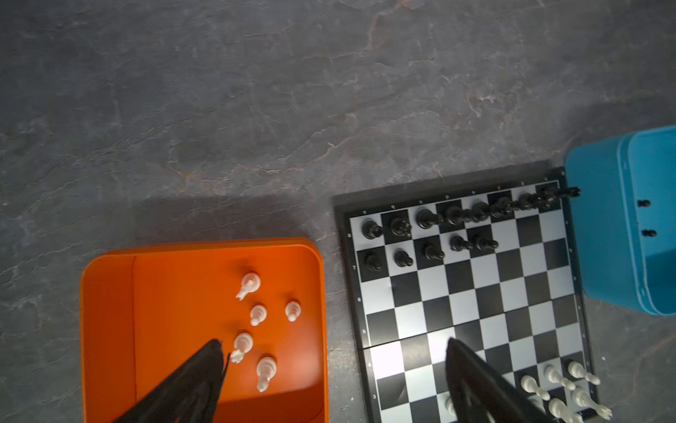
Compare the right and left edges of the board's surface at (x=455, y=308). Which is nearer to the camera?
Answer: left
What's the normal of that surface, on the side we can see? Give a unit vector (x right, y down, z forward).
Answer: [0.14, -0.03, -0.99]
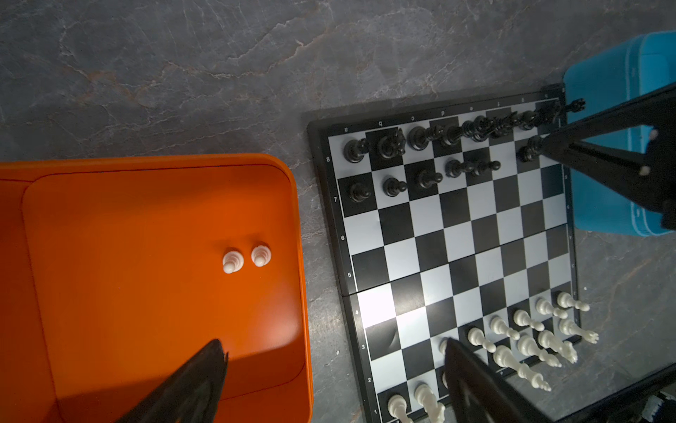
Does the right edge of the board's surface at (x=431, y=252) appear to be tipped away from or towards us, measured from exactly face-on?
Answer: away
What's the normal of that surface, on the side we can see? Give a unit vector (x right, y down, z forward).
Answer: [0.25, 0.06, -0.97]
